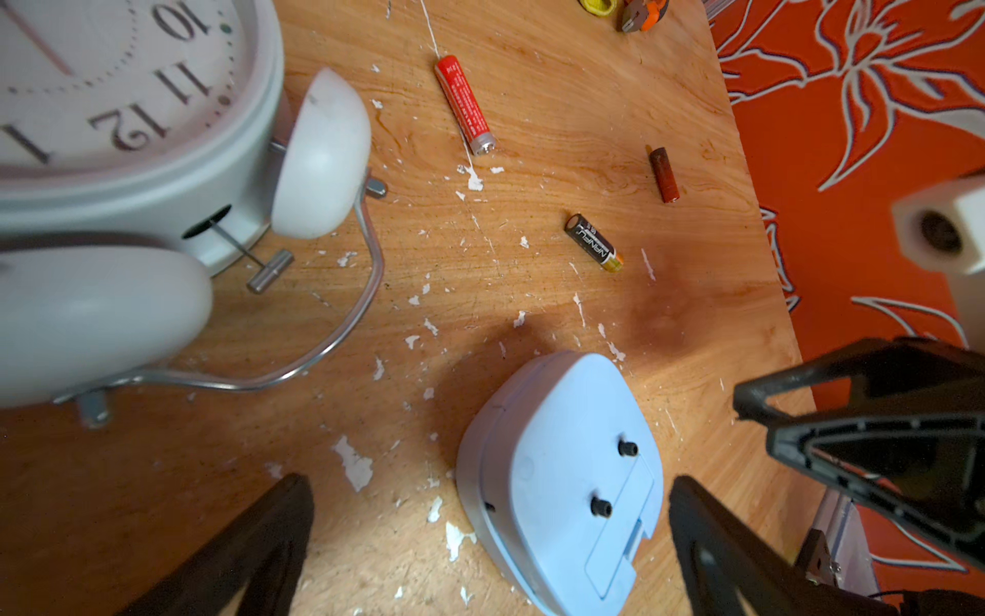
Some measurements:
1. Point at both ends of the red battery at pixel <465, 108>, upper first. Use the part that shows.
<442, 58> and <486, 153>
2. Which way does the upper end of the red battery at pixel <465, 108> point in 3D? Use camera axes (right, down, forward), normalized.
(-0.45, -0.88, -0.12)
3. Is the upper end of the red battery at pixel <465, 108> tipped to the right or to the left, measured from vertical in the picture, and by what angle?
25° left.
